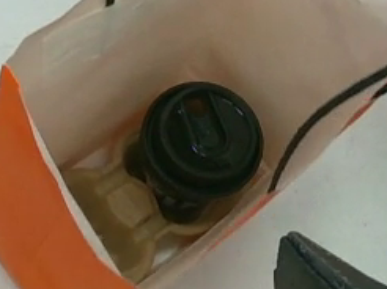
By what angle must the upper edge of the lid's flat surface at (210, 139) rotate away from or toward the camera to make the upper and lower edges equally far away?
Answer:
Turn it 24 deg toward the camera
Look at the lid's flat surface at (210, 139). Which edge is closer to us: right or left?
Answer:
The left edge
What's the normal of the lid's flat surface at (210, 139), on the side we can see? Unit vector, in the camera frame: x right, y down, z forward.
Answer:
[0.23, -0.39, -0.89]
